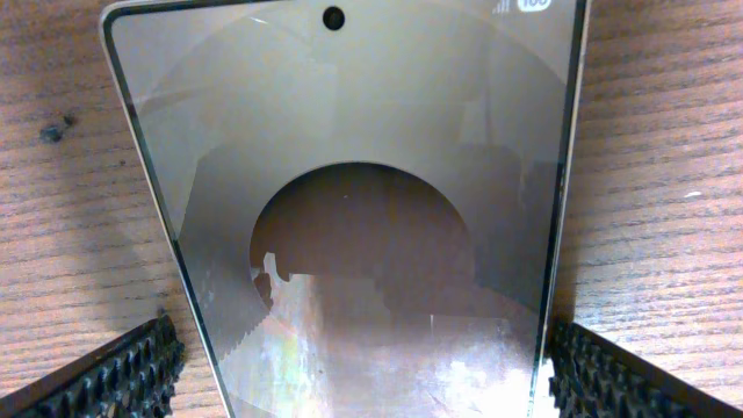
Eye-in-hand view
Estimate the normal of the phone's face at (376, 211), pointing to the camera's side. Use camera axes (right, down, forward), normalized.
[-0.02, 0.42, -0.91]

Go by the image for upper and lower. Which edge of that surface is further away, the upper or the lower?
Lower

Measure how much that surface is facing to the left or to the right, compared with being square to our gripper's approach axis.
1° left

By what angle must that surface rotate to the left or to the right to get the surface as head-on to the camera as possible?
Turn it 1° right

